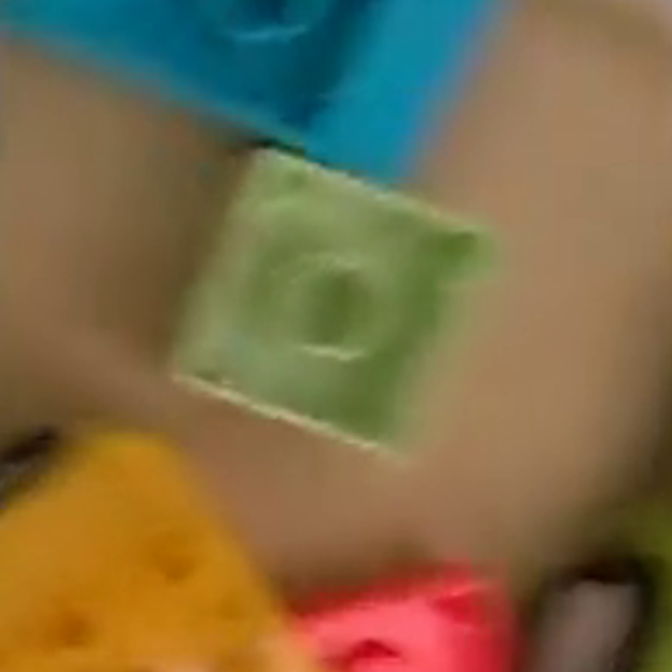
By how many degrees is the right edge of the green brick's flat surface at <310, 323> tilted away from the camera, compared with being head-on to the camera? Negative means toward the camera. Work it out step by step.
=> Normal (right, down, forward): x=0.19, y=0.14, z=-0.97
Result: 10
